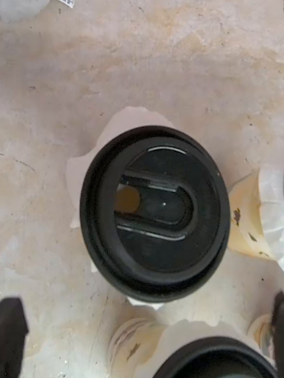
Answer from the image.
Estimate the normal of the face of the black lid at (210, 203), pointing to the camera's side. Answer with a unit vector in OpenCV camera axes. x=0.27, y=-0.11, z=-0.96
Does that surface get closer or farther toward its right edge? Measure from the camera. Farther
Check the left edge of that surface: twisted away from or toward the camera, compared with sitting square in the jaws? Toward the camera
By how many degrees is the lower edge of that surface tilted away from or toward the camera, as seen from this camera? Toward the camera by 5 degrees
